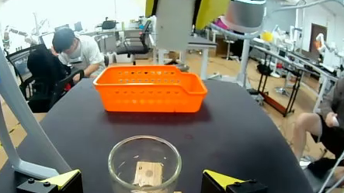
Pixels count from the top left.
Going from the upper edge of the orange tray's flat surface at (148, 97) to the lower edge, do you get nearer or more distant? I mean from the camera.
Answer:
More distant
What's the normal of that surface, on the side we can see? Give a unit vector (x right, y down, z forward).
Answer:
(0.06, 0.62, -0.79)
